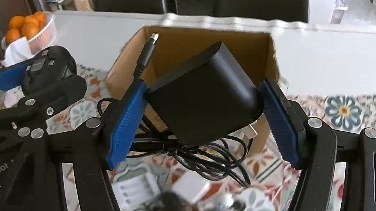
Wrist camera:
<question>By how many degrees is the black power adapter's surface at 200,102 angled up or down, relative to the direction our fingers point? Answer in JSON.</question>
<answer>{"direction": "up", "degrees": 3}</answer>
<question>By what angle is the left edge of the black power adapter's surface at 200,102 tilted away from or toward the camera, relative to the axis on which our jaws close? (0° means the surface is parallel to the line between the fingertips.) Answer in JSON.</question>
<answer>{"direction": "away", "degrees": 10}</answer>
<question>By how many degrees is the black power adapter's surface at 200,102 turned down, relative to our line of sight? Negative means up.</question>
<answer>33</answer>
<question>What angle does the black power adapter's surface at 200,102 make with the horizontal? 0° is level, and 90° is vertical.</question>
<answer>69 deg.</answer>
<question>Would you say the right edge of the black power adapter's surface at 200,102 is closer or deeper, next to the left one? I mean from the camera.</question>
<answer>Closer.</answer>
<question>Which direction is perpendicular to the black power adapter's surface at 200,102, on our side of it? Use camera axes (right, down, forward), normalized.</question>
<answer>(-0.24, 0.54, -0.81)</answer>
